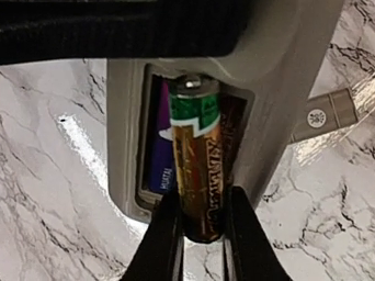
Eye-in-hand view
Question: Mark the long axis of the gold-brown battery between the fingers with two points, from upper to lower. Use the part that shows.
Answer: [192, 75] and [205, 243]

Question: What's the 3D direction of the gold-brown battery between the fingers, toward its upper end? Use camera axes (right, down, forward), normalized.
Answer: x=-0.08, y=-0.85, z=-0.53

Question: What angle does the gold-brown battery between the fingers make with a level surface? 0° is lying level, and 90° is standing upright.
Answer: 32 deg

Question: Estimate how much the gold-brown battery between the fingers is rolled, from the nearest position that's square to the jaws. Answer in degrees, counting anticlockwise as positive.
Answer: 4

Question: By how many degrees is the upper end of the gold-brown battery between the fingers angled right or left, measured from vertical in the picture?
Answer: 4 deg left

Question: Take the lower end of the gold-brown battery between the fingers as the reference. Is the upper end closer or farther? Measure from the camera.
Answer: Closer

